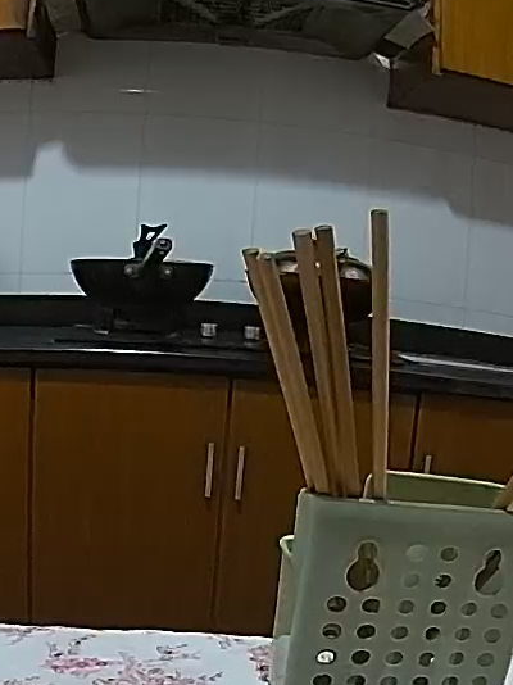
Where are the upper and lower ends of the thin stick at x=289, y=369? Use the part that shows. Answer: x=255, y=246 and x=320, y=493
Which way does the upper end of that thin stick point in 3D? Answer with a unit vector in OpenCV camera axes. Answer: [-0.24, -0.88, -0.41]
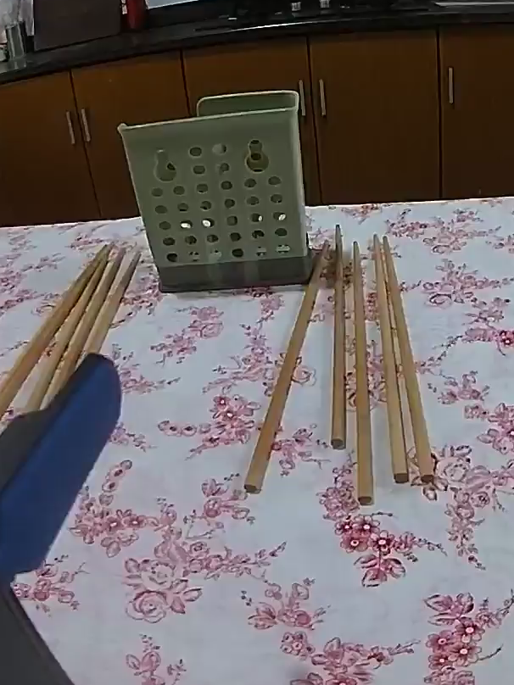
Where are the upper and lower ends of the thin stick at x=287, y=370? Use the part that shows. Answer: x=325, y=246 and x=249, y=492
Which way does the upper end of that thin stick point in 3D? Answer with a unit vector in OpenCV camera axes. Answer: [0.25, -0.64, 0.73]
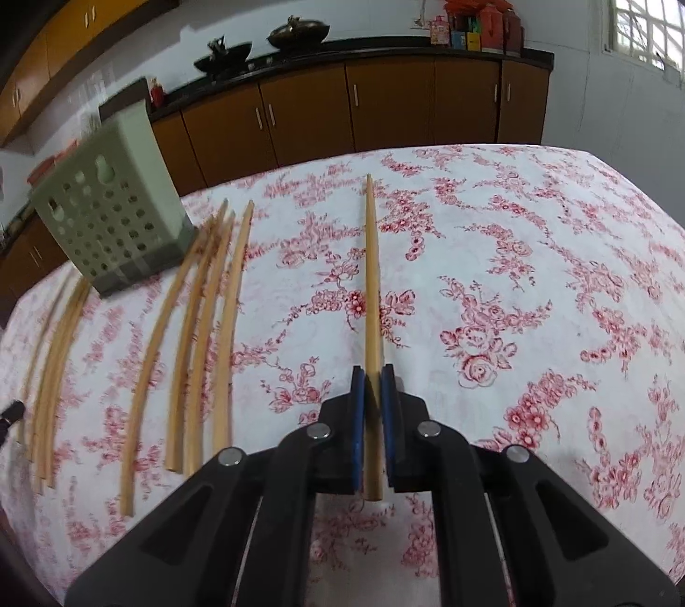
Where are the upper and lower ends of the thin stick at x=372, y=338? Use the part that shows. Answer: x=371, y=174 and x=374, y=500
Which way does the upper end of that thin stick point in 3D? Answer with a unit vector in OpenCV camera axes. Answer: [0.06, -0.76, 0.65]
